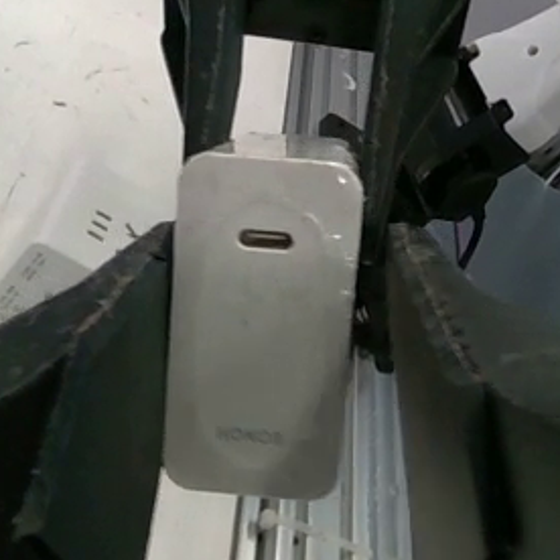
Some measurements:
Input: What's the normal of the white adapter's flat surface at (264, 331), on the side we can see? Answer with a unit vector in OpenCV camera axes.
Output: [-0.10, 0.24, -0.97]
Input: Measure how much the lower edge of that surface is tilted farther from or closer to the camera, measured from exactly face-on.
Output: 17° farther from the camera
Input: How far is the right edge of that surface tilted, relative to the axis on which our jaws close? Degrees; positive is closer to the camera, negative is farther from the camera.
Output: 3
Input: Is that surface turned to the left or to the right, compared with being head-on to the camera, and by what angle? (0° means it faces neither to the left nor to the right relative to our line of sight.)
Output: 7° to the left
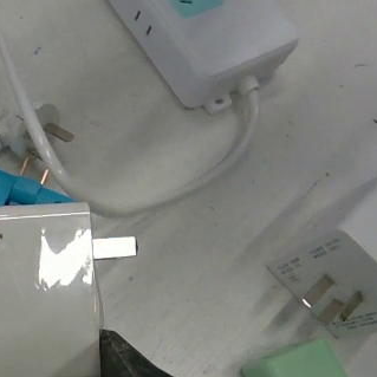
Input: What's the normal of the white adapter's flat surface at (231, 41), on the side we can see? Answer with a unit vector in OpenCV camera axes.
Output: [0.41, -0.44, -0.80]
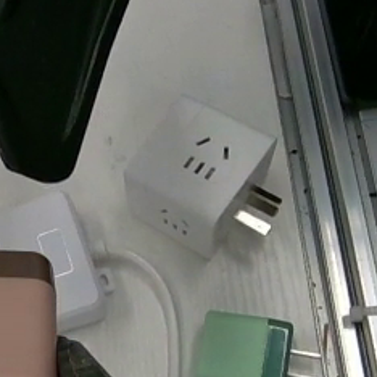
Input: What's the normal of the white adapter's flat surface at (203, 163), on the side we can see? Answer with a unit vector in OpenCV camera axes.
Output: [0.00, -0.44, -0.90]
